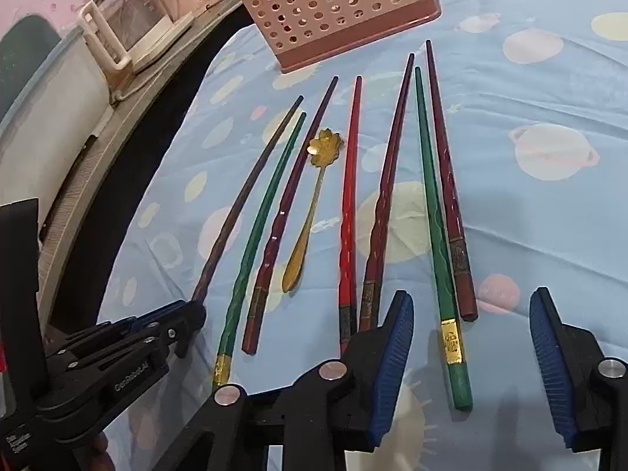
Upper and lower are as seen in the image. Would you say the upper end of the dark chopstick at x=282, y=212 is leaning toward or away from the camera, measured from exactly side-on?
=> Away
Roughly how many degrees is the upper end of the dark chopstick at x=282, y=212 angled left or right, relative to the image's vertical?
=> 18 degrees right
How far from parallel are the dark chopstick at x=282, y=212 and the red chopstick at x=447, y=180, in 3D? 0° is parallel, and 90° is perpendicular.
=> 10 degrees
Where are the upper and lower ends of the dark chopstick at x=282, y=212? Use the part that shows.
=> x=336, y=76 and x=247, y=353
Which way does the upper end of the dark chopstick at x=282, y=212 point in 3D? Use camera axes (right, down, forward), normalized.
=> x=0.23, y=-0.87, z=0.44
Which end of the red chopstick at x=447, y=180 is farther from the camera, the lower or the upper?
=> Upper
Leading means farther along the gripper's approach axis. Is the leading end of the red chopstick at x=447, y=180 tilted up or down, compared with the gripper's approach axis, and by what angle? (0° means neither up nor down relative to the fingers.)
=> 39 degrees up
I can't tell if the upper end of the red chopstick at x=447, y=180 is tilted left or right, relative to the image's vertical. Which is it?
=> Left
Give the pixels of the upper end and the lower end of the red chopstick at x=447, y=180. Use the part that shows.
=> x=428, y=40 and x=469, y=321
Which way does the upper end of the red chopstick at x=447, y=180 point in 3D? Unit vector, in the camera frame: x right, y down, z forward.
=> x=0.09, y=-0.84, z=0.54
